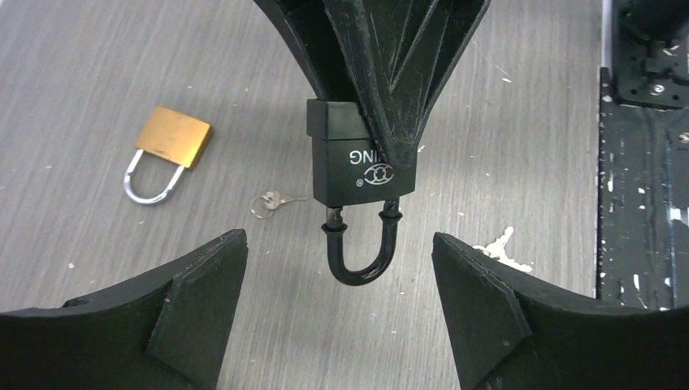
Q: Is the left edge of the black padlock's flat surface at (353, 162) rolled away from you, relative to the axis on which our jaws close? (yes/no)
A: No
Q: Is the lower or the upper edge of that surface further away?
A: The lower edge
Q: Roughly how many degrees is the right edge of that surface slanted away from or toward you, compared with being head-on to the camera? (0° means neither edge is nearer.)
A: Away from me by 22 degrees
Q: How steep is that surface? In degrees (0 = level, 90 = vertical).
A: 41 degrees
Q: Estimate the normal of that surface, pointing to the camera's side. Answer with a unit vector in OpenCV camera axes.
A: (0.33, 0.32, -0.88)
